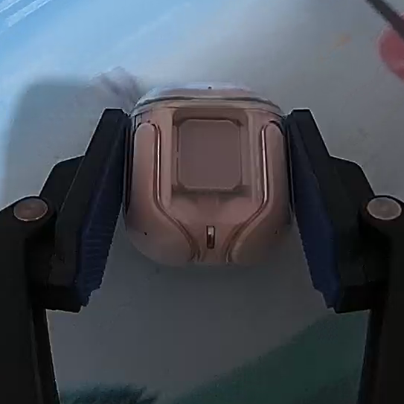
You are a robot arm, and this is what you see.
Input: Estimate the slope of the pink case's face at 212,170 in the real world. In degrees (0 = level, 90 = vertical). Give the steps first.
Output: Normal (right, down, forward): x=0.06, y=-0.17, z=-0.98
Up: x=0.05, y=-0.22, z=-0.97
Result: 3 degrees.
